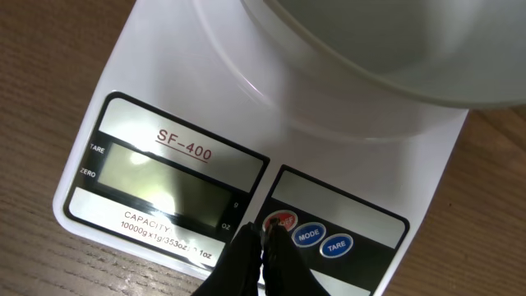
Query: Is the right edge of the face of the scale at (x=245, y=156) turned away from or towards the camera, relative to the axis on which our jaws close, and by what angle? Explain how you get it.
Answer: Normal (right, down, forward): (0.10, 0.13, -0.99)
Line between the fingertips: (1.00, 0.01, -0.01)
Result: Away from the camera by 6°
